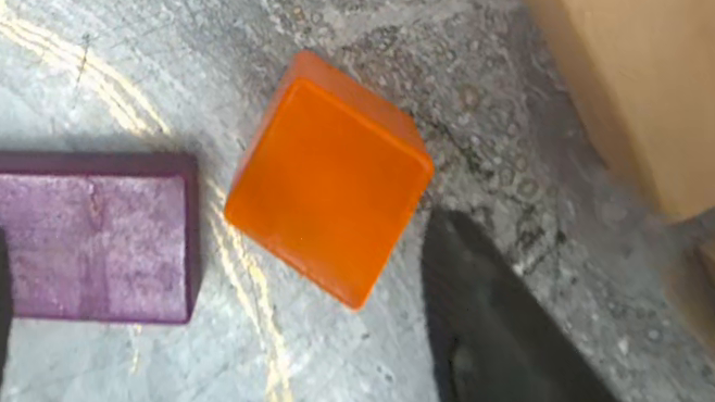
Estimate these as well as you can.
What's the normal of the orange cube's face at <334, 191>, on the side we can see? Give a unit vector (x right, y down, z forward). [0.03, 0.34, -0.94]
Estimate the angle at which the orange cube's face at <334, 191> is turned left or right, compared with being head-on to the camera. 0°
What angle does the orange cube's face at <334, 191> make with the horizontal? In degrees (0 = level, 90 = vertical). 1°
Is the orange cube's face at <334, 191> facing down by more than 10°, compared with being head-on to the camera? yes
